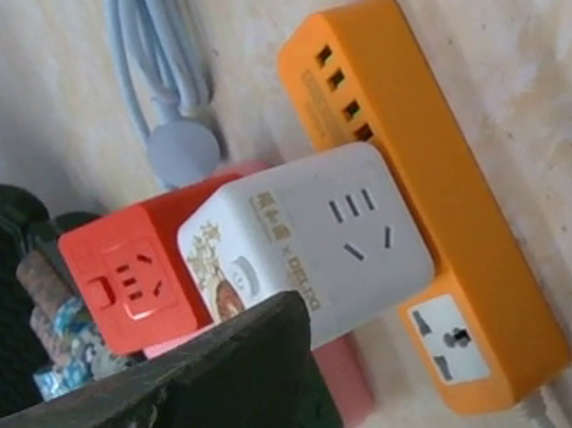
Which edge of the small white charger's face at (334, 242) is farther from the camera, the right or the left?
The right edge.
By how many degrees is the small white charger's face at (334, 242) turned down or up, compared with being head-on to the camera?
17 degrees up.
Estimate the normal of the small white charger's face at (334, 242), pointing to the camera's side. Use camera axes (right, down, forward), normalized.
[0.37, -0.29, -0.88]
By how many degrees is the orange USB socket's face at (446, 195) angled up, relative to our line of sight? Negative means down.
17
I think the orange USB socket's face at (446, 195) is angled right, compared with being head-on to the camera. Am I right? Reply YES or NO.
YES
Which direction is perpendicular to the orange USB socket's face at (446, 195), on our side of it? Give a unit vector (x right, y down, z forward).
[0.28, -0.24, -0.93]
